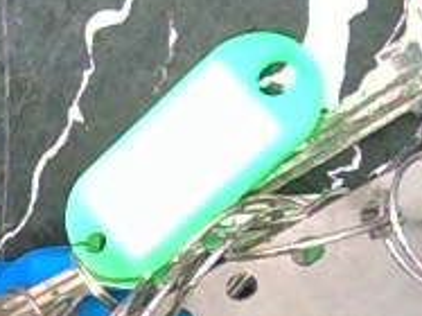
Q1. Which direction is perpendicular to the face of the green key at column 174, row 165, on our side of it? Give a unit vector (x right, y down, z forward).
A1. [-0.18, -0.17, -0.97]

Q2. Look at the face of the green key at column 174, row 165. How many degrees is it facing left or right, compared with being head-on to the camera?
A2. 13° left.

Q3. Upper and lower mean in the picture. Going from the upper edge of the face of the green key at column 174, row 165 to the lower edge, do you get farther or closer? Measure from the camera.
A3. Closer.

